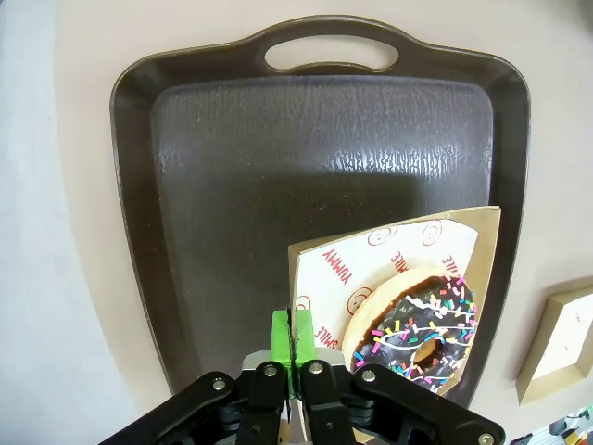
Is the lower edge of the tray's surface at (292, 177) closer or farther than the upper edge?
Farther
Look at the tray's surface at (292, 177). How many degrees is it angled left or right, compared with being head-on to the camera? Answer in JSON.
{"direction": "none", "degrees": 0}
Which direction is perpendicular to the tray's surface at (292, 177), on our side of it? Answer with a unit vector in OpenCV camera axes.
[0.02, 0.29, -0.96]
